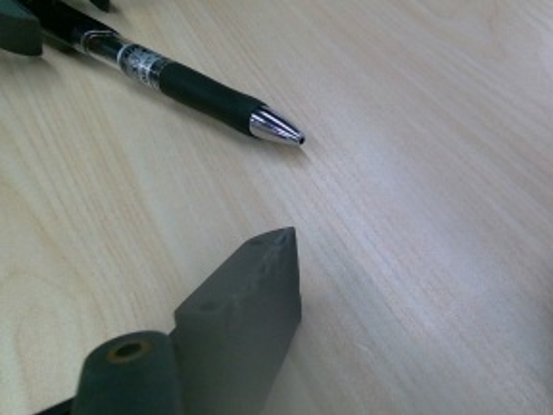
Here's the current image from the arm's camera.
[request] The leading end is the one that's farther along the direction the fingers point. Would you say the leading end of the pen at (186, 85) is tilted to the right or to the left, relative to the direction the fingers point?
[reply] Left
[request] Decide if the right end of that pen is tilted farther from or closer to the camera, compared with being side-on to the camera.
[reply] Closer
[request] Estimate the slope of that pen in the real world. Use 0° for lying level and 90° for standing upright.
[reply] 2 degrees
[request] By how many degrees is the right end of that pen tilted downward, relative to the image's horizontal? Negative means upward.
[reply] 27
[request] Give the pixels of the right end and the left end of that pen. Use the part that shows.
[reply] (302, 143) and (21, 3)
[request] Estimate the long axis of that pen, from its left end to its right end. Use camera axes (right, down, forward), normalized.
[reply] x=0.76, y=0.43, z=-0.49
